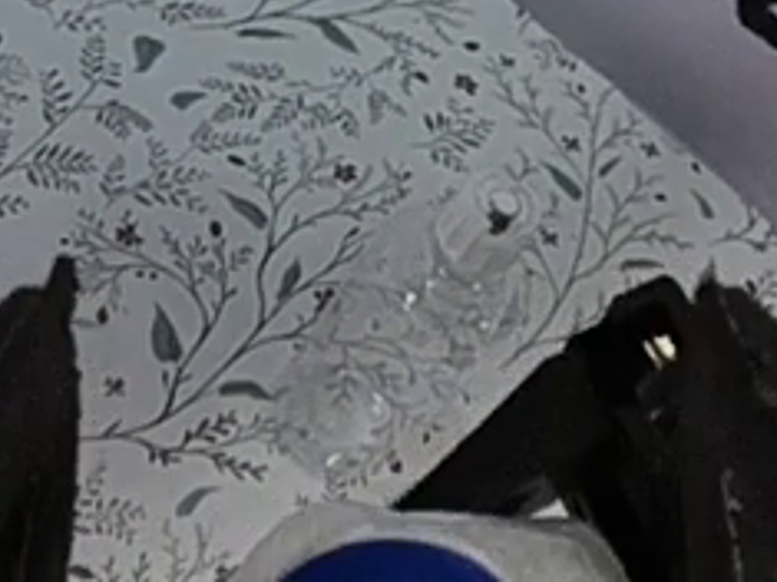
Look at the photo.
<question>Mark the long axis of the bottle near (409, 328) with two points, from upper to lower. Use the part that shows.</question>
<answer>(499, 174) and (313, 480)</answer>
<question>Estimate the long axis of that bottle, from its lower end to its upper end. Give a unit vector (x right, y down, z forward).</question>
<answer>(0.41, -0.66, 0.63)</answer>
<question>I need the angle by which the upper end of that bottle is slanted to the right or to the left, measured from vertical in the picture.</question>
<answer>31 deg right</answer>
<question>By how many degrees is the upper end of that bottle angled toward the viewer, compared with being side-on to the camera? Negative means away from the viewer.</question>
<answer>-39</answer>
